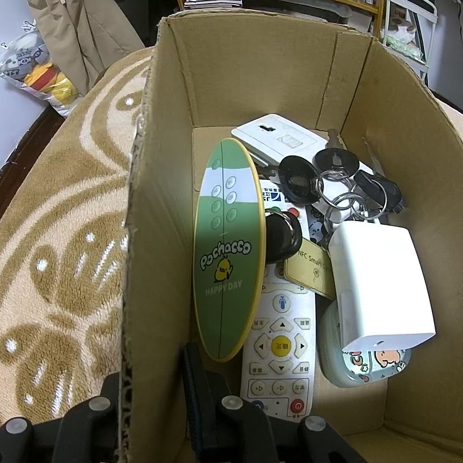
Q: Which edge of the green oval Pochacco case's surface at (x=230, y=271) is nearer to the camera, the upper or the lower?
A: The lower edge.
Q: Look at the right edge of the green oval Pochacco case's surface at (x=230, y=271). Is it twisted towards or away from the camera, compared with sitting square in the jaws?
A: Towards.
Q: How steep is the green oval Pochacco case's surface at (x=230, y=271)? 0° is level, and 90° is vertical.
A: 43°.
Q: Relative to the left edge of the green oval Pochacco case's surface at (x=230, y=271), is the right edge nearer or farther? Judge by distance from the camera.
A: Nearer.
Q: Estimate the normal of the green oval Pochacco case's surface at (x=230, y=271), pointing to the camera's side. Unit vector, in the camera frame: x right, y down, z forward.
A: [-0.70, -0.26, -0.66]
